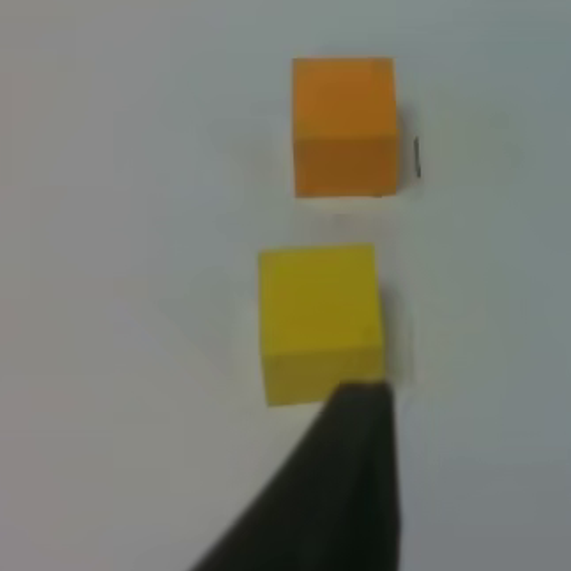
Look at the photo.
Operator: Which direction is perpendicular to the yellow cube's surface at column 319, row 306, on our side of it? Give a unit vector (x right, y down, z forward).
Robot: x=-0.02, y=-0.47, z=-0.88
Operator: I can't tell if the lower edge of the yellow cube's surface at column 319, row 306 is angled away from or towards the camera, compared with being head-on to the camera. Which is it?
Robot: Towards the camera
